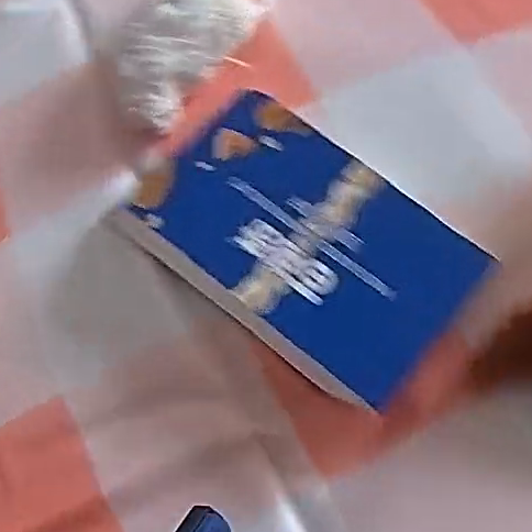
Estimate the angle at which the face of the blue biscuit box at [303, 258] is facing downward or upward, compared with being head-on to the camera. 26 degrees upward
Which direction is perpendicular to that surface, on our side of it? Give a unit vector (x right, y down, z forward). x=-0.07, y=-0.43, z=-0.90
